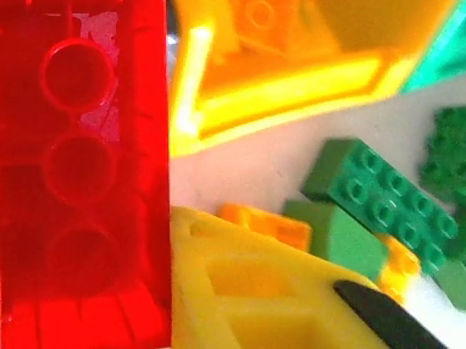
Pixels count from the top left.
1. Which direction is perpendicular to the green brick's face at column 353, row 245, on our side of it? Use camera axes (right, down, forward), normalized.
(0.52, 0.03, -0.85)
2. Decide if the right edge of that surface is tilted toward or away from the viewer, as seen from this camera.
Away
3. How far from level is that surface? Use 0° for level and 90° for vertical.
2 deg
